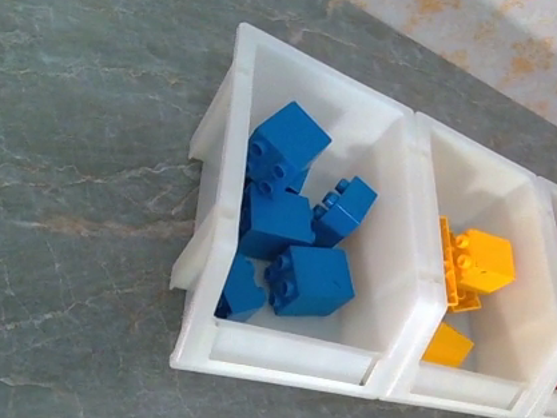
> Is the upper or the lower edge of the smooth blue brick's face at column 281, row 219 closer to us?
lower
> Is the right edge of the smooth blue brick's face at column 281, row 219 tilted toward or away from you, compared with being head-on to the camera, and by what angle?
29° away
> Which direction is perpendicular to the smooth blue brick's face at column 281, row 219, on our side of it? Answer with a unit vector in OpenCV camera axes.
x=0.43, y=-0.48, z=-0.76
